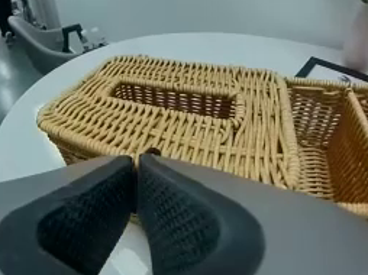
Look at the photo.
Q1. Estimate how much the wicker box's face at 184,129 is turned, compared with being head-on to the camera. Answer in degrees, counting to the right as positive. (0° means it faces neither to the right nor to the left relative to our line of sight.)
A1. 2

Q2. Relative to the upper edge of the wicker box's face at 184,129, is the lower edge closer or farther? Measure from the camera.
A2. Closer

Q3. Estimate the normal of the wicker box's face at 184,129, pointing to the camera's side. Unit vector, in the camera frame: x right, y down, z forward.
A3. [0.02, -0.67, -0.75]

